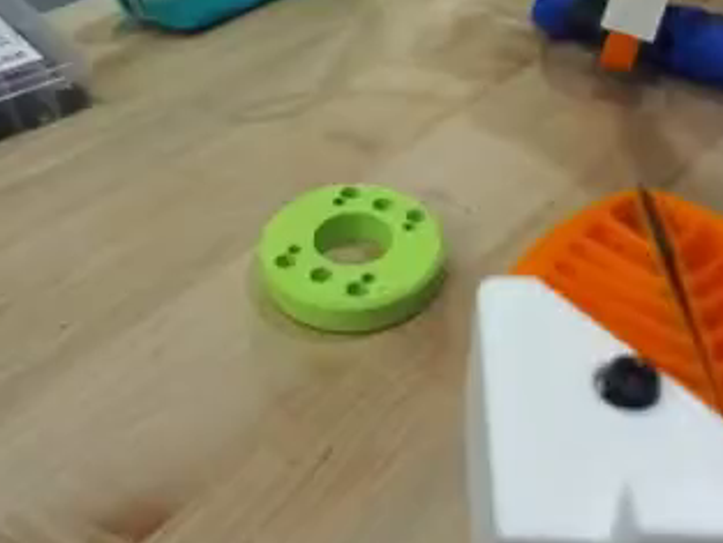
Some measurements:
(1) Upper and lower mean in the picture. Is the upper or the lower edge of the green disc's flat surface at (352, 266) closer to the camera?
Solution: lower
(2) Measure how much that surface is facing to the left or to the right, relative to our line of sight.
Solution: left by 3°
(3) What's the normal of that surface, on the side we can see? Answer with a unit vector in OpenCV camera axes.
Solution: (-0.04, -0.71, -0.70)
